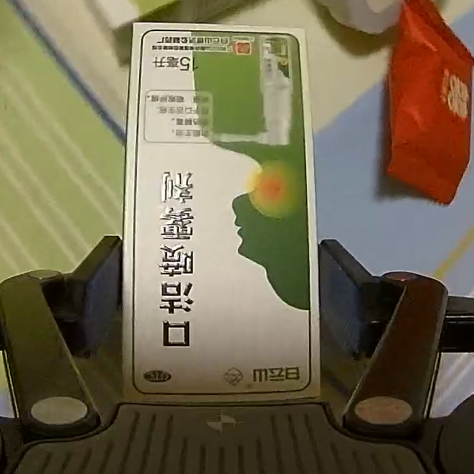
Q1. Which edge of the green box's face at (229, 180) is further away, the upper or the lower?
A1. The upper edge

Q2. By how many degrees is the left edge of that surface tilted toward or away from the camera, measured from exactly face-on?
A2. 5 degrees toward the camera

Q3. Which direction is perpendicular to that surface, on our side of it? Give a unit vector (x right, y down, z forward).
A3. (0.10, -0.08, -0.99)

